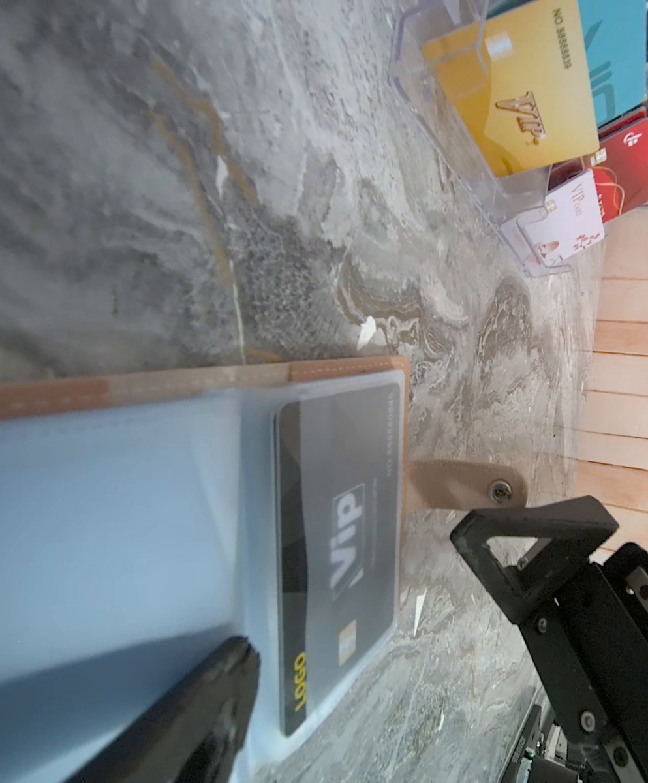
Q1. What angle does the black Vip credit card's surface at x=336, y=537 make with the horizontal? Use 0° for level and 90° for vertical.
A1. 2°

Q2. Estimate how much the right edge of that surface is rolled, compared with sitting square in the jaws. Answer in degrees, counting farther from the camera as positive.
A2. 68

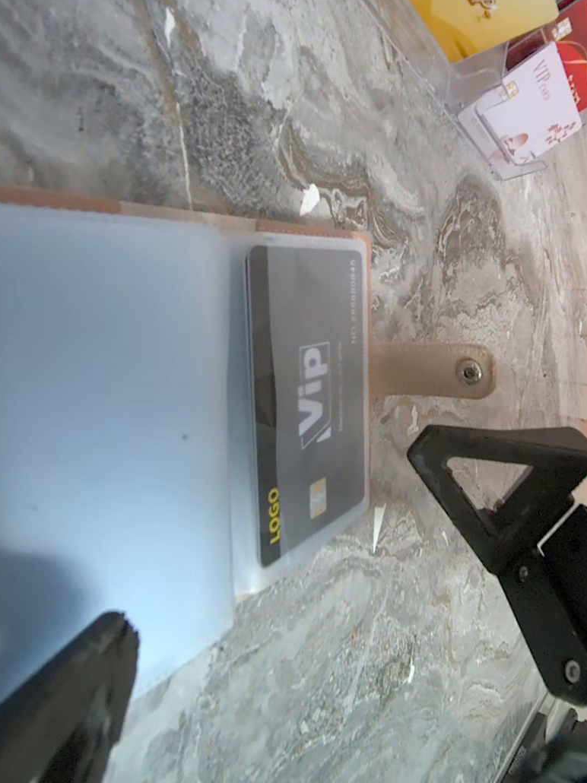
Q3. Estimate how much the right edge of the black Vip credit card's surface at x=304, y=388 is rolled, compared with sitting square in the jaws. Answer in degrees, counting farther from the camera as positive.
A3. 58

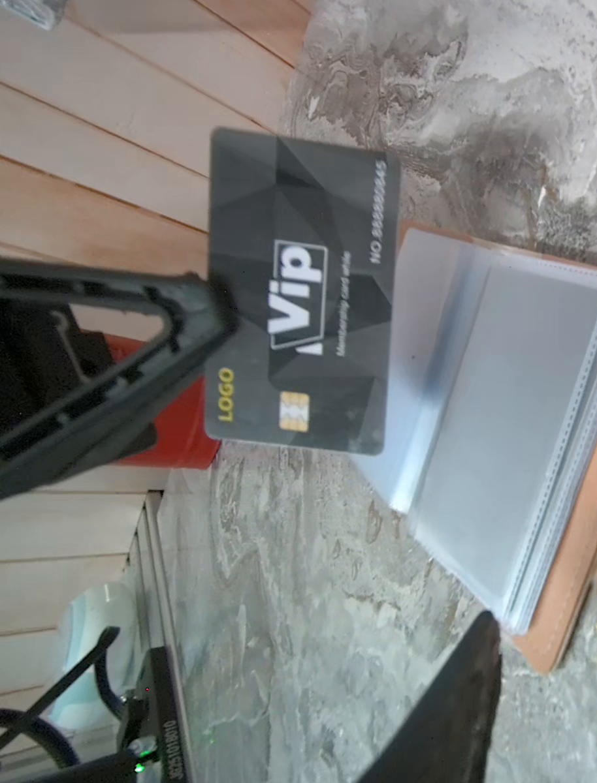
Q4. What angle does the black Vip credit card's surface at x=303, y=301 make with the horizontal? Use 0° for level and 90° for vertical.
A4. 48°

